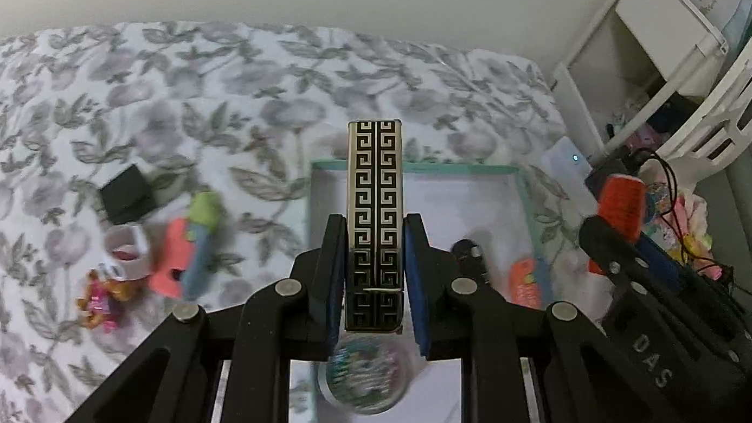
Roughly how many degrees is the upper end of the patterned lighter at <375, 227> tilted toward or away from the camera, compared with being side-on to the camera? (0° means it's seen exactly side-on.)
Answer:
6° away
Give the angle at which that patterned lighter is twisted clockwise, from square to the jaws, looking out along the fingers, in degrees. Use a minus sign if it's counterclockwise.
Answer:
1
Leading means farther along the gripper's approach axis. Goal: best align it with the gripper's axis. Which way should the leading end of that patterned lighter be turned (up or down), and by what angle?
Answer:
turn it 54° down
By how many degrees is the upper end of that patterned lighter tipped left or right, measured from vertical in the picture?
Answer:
0°
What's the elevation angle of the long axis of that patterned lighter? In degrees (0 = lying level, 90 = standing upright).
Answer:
14°
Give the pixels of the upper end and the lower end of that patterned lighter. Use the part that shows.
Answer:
<376, 119> and <374, 334>
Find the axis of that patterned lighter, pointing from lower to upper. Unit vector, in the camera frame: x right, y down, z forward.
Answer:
[0.00, -0.99, 0.14]
